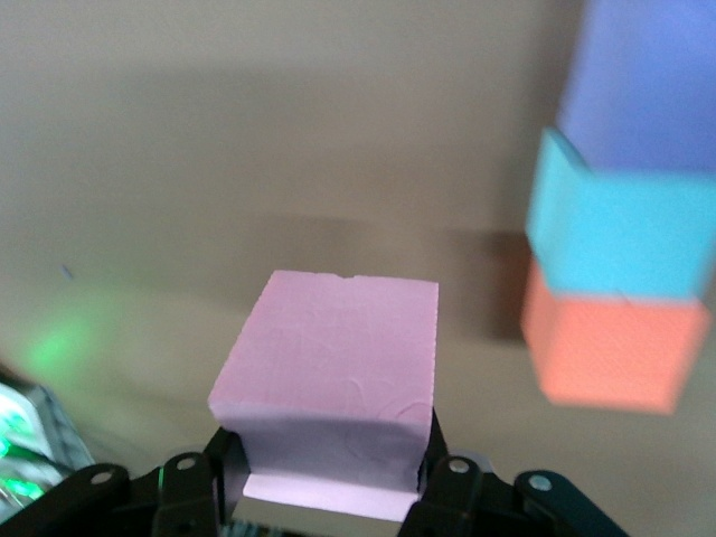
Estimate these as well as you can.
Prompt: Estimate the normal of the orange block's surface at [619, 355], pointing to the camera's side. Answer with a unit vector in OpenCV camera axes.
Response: (-0.14, 0.47, -0.87)

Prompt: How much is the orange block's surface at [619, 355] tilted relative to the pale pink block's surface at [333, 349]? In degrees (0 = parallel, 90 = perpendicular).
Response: 81 deg

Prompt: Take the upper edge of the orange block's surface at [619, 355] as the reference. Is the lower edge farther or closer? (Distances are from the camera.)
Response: farther

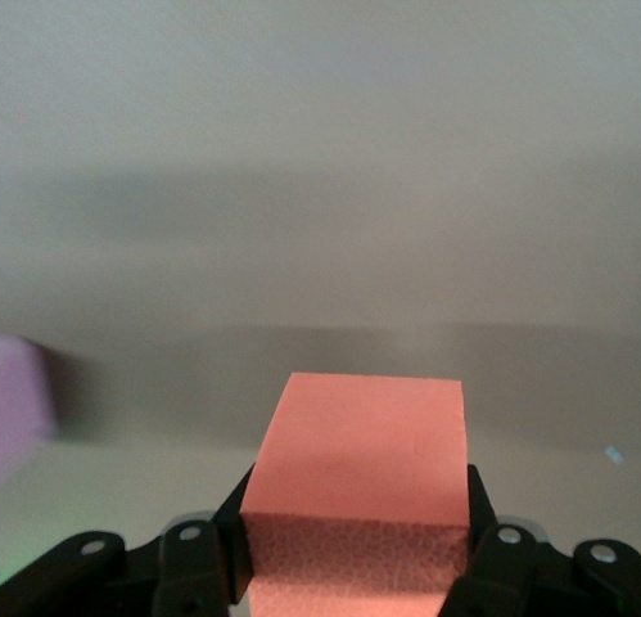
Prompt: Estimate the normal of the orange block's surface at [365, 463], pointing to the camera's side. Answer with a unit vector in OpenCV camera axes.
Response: (-0.04, -0.89, -0.46)

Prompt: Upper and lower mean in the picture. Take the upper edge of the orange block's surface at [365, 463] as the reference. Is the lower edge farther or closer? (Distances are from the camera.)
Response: closer

